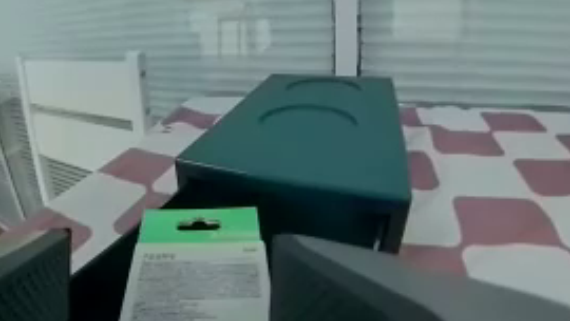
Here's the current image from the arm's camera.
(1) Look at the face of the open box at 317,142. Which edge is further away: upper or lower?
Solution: Upper.
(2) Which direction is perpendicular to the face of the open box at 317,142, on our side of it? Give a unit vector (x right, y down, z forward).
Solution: x=0.01, y=-0.86, z=-0.50
